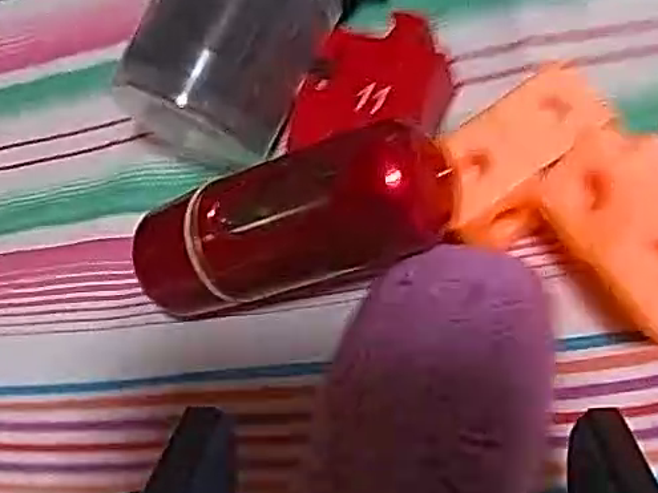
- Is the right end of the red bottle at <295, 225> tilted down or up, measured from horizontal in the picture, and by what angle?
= up by 18°
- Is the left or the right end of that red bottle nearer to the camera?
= the right end
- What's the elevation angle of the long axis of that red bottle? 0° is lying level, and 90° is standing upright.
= 10°
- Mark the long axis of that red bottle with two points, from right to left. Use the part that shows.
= <453, 173> and <137, 277>
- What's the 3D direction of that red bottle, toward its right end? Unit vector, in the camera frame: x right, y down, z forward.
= x=0.86, y=-0.27, z=-0.44
